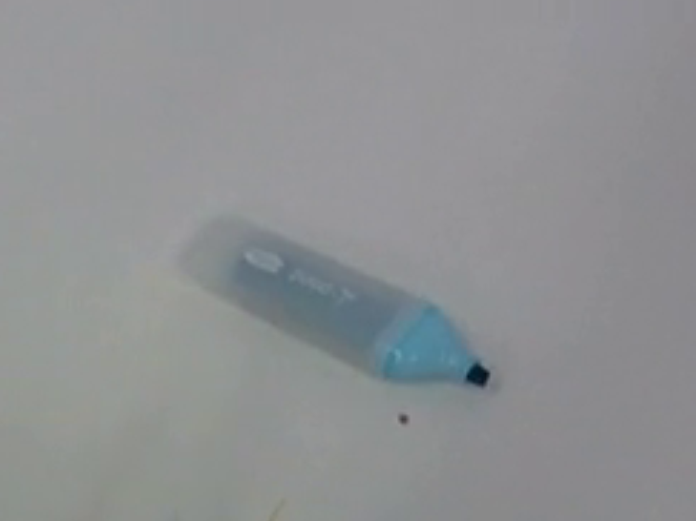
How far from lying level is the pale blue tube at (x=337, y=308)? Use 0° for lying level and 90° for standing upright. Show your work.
Ends: right (x=489, y=380); left (x=192, y=240)
Axis, left to right (right, down, forward): x=0.78, y=0.39, z=-0.49
Up: x=-0.15, y=-0.57, z=-0.81
Result: 3°
